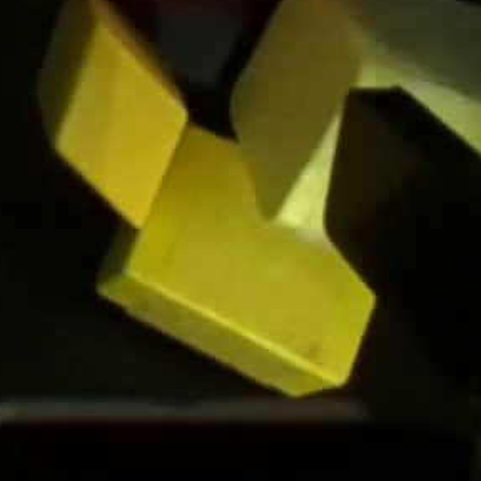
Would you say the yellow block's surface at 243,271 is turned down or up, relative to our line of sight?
up
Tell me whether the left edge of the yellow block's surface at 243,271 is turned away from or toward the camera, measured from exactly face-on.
toward
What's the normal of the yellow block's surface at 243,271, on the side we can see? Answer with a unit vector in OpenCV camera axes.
[0.21, -0.23, -0.95]
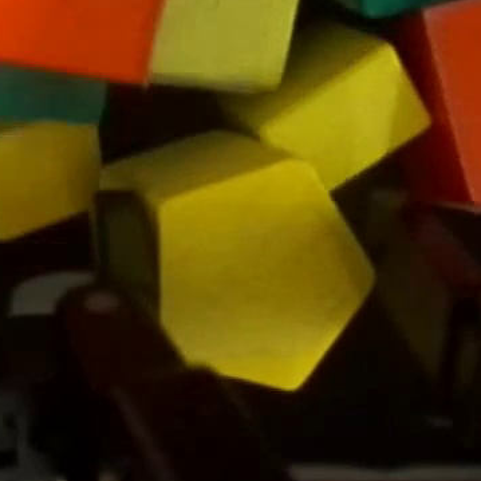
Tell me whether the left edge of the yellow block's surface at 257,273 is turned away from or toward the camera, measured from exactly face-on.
toward
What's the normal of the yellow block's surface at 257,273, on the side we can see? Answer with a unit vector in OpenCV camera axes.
[0.39, 0.27, -0.88]
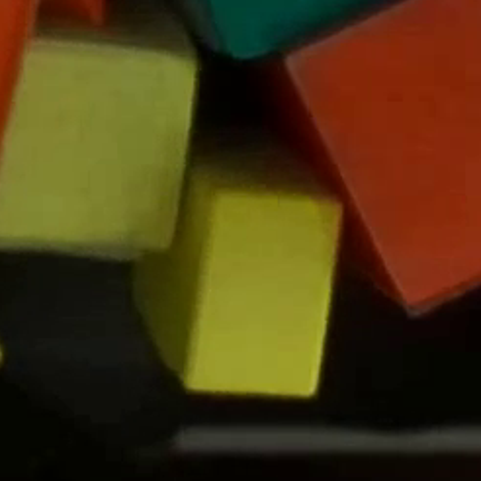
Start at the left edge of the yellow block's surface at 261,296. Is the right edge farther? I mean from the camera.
yep
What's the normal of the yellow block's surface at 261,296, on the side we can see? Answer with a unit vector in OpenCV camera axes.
[0.23, 0.40, -0.89]
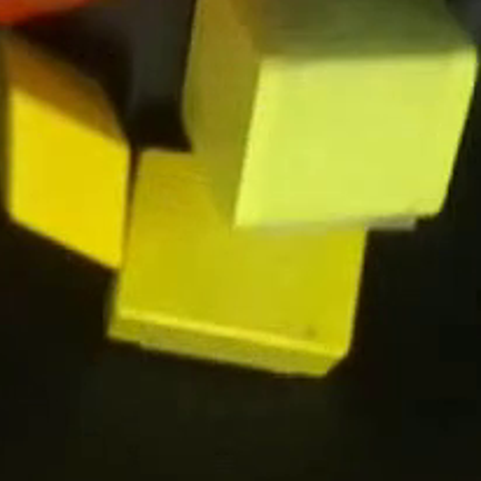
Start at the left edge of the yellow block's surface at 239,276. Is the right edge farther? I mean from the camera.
yep
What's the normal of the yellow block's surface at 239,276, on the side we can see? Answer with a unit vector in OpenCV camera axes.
[0.15, -0.41, -0.90]
